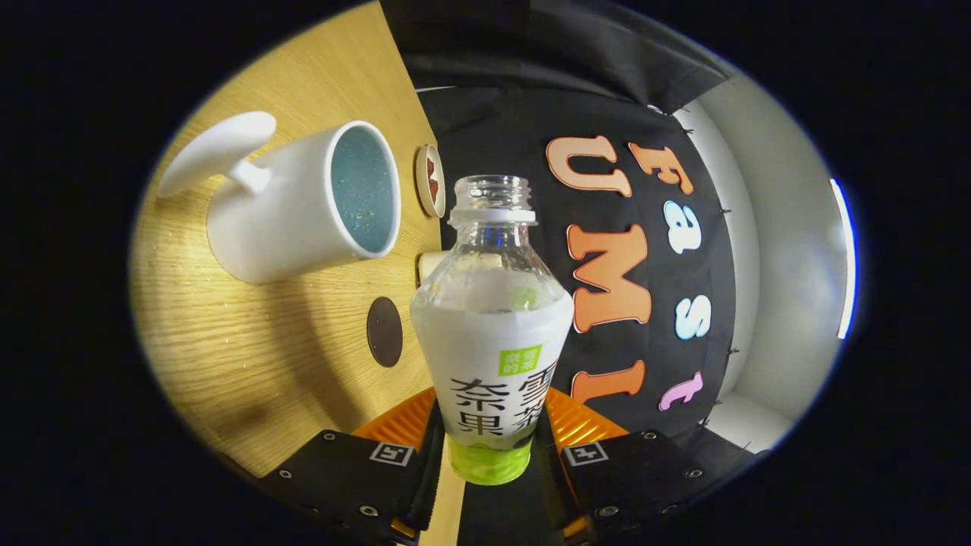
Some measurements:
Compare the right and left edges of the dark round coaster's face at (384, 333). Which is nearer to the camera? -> The left edge.
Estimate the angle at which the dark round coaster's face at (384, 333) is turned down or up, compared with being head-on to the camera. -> Up by 7 deg.
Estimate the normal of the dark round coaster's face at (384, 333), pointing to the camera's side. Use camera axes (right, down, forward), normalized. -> x=0.99, y=-0.11, z=-0.05
